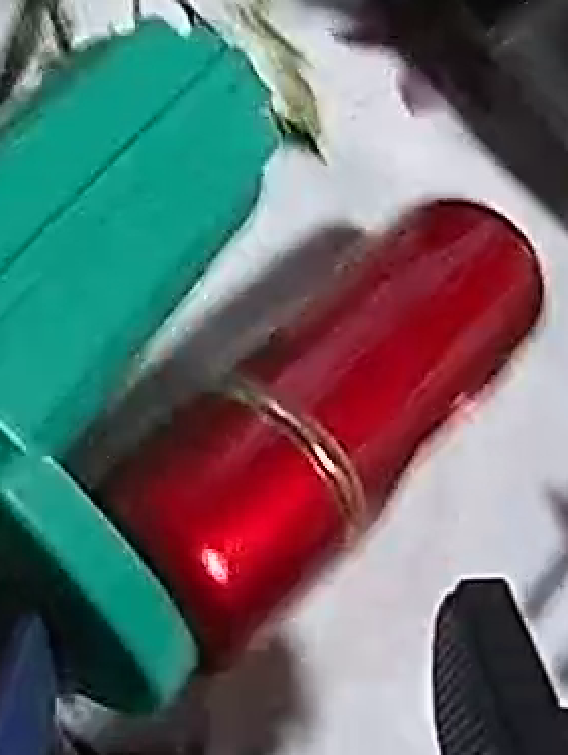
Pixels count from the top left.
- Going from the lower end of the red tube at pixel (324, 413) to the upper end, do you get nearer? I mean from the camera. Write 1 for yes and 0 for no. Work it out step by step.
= Ends: upper (507, 221); lower (138, 601)
Axis, lower to upper (right, down, forward): [0.57, -0.55, 0.61]
Result: 0
